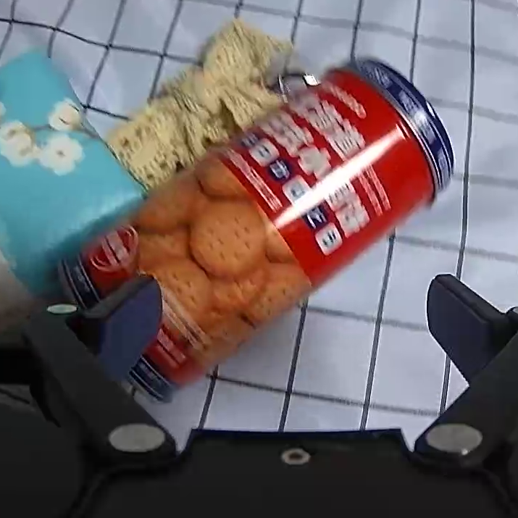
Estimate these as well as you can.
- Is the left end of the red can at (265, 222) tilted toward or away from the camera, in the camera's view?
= Toward
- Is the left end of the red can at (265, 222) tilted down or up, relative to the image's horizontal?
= Down
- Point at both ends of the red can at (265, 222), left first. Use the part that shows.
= (108, 347) and (421, 94)
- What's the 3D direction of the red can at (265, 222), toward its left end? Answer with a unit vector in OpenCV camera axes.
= x=-0.77, y=0.63, z=-0.07
